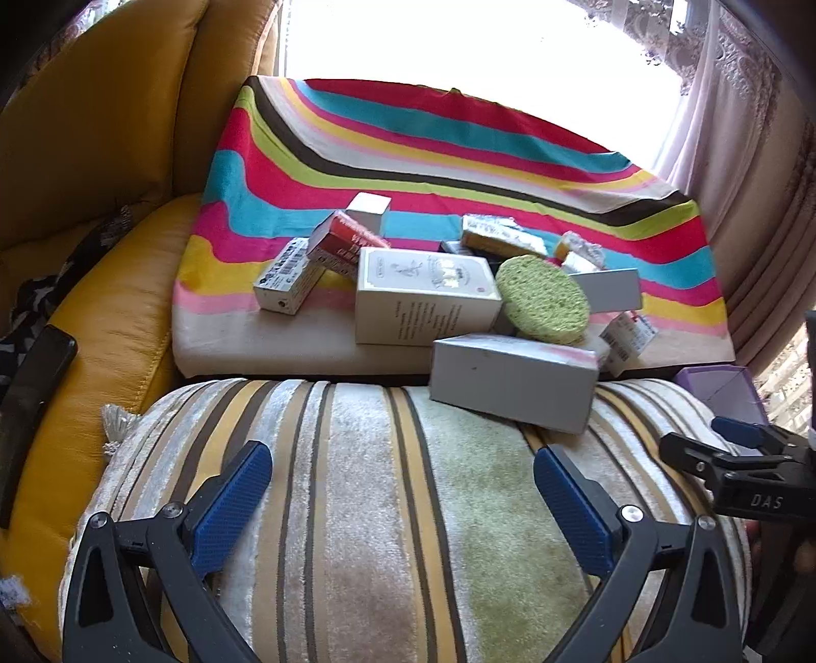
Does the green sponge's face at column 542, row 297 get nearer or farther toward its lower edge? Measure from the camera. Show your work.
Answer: Normal (right, down, forward): (0.18, -0.59, -0.79)
Result: Nearer.
